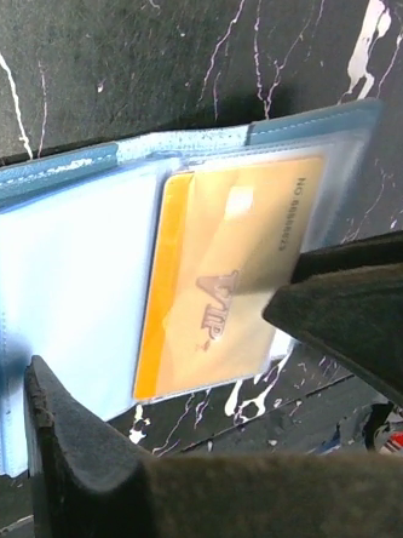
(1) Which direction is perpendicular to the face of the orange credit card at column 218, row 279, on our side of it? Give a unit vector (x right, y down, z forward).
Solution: (0.63, 0.43, -0.64)
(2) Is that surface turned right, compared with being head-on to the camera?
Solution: Yes.
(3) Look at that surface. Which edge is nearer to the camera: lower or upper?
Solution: Upper.
